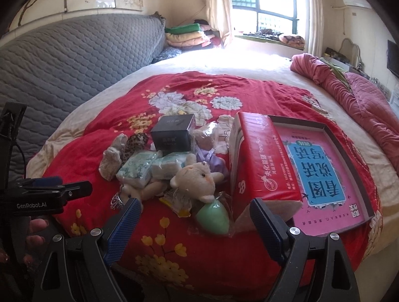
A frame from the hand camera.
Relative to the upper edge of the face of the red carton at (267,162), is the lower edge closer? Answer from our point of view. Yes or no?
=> Yes.
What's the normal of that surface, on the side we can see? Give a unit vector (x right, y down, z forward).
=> [0.02, -0.73, -0.69]
